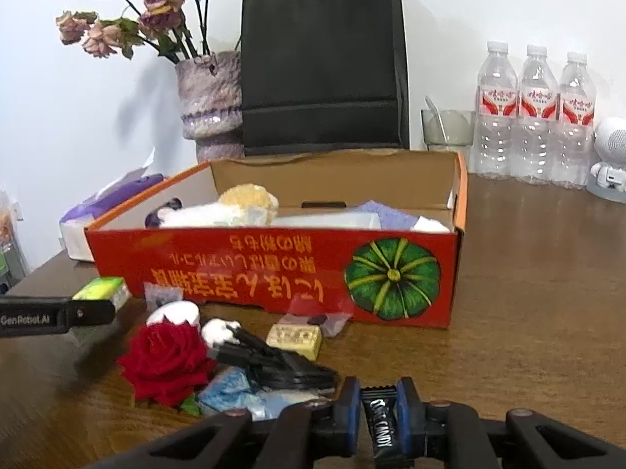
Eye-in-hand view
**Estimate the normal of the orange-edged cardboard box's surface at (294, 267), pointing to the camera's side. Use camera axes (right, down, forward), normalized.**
[-0.33, 0.44, -0.83]

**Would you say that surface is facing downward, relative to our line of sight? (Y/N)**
Y

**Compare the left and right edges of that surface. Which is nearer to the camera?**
right

